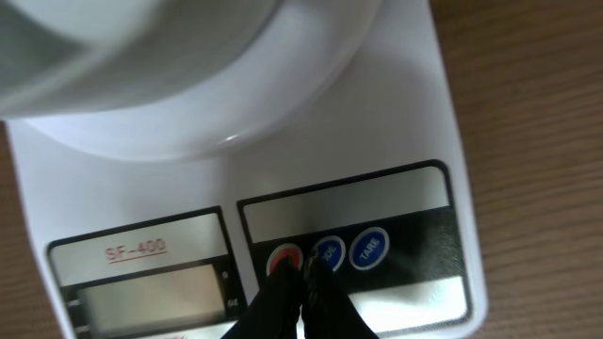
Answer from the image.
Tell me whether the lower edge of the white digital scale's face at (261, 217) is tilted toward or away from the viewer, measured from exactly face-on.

Away

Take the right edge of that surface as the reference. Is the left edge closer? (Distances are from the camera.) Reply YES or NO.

NO

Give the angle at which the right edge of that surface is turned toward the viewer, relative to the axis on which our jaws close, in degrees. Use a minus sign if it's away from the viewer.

5

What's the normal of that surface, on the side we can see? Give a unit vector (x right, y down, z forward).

(-0.09, 0.11, -0.99)

